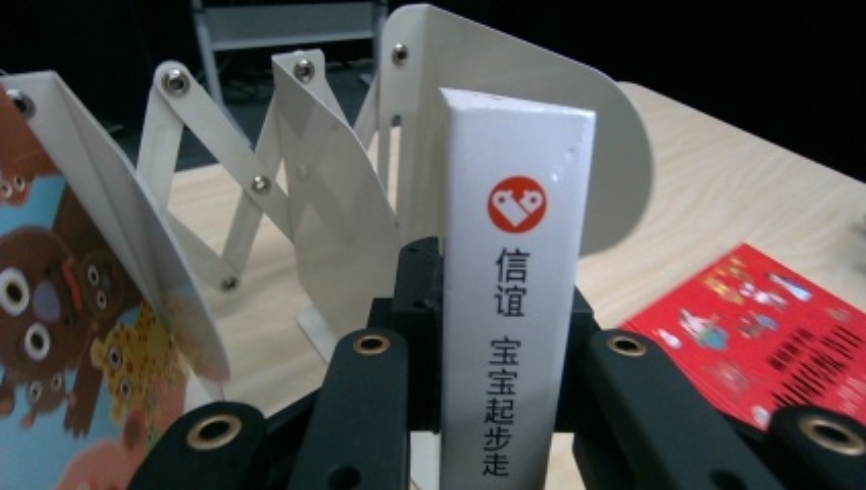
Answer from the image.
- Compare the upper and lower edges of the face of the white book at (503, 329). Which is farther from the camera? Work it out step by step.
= Normal (right, down, forward): x=-0.01, y=0.40, z=-0.92
Result: lower
